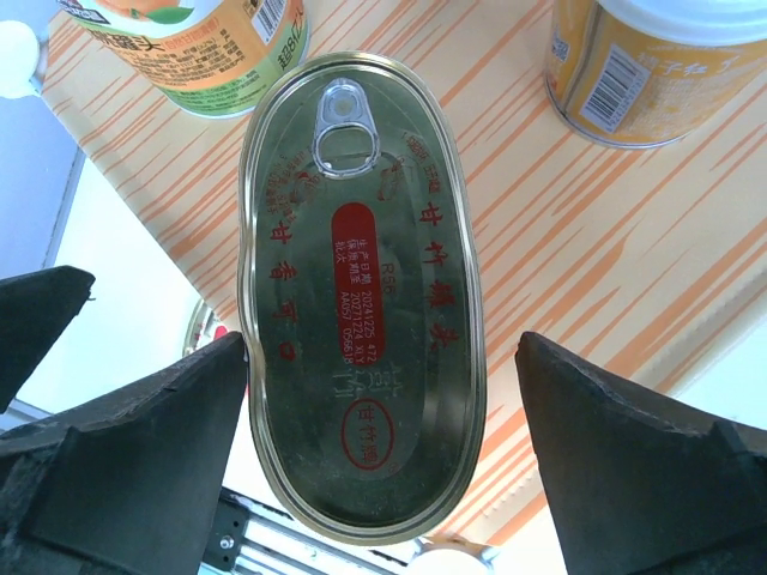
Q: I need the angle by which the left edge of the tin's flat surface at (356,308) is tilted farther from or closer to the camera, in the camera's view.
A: 11° farther.
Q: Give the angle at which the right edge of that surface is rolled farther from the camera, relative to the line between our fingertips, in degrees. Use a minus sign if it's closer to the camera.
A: -7
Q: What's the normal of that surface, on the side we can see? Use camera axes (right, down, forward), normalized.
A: x=-0.13, y=-0.15, z=-0.98
